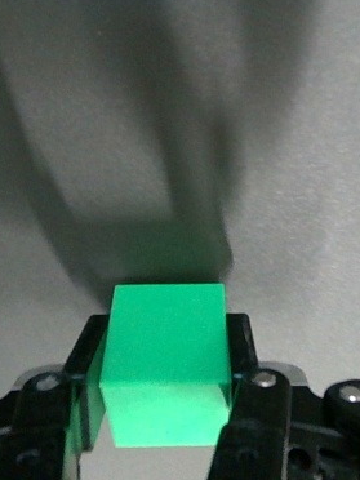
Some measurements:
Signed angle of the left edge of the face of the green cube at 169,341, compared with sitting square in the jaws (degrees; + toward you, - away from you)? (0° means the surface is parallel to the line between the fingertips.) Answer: 1
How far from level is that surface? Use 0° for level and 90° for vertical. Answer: 89°
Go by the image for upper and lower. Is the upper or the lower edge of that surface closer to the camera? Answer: the lower edge
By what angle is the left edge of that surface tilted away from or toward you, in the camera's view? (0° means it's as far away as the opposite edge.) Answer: 4° away from me
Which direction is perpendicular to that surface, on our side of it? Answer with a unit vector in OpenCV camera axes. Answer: x=-0.03, y=-0.70, z=-0.71
